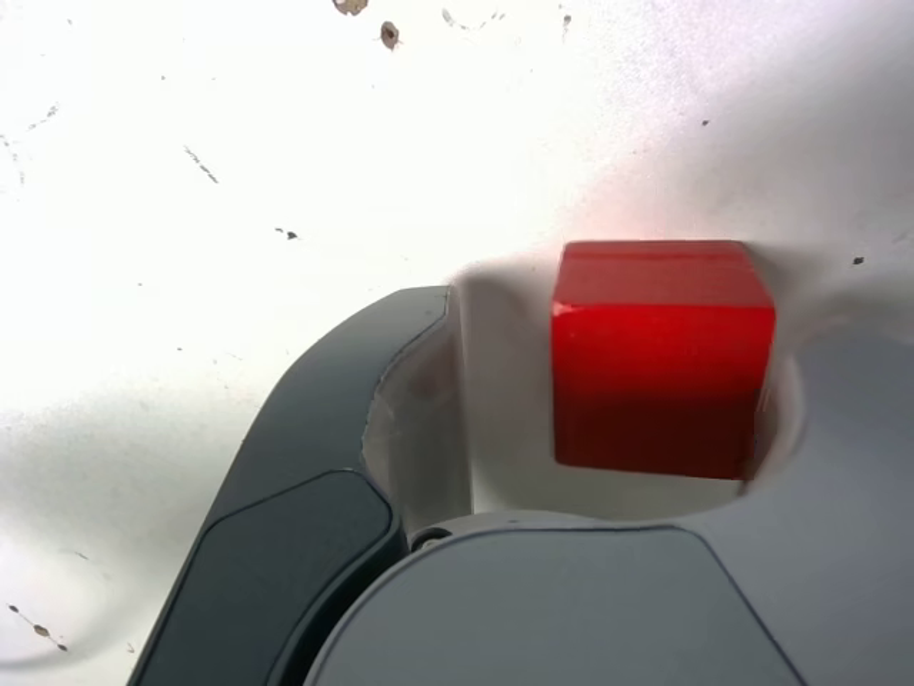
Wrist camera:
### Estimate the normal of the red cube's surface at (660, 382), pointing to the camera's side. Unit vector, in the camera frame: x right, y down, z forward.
[-0.30, 0.39, -0.87]

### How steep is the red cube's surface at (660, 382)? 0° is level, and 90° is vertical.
6 deg

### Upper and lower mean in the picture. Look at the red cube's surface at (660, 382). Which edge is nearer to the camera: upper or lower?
Upper

